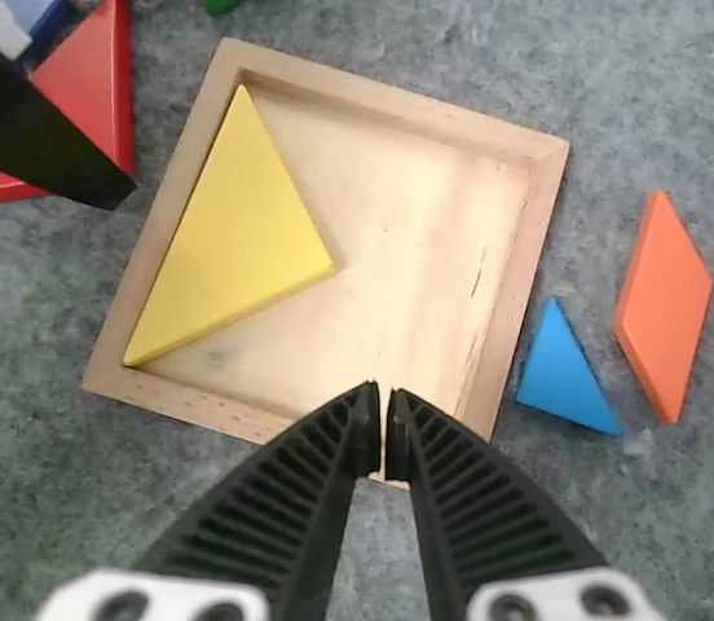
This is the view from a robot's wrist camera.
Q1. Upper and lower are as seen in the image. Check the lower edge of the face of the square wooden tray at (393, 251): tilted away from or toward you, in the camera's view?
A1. toward

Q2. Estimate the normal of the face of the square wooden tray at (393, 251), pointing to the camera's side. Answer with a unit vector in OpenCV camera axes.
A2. (-0.07, -0.17, -0.98)

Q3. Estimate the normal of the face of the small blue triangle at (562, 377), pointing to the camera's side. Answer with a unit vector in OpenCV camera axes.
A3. (-0.09, -0.15, -0.98)

